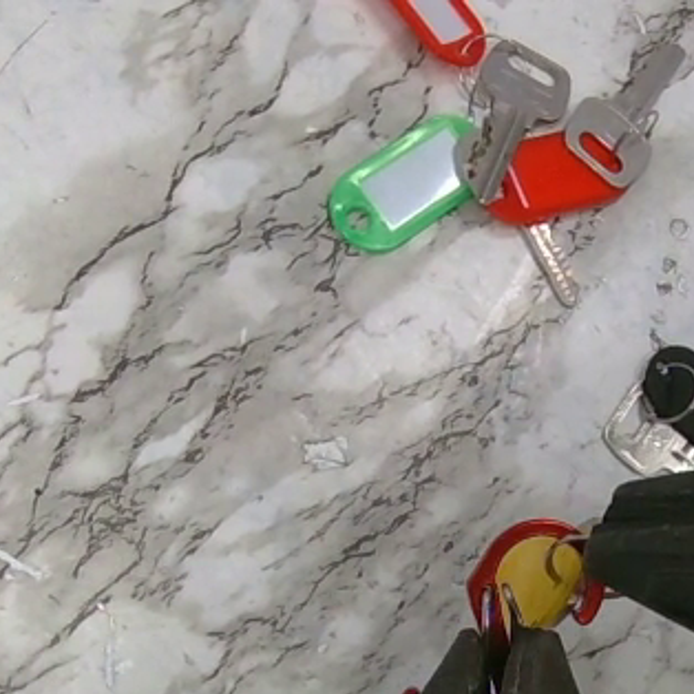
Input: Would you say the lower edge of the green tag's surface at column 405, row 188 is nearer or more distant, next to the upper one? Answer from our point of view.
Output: Nearer
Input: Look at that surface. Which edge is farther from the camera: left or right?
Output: Right
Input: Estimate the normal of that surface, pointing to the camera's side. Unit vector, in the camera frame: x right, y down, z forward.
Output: x=0.09, y=-0.24, z=-0.97
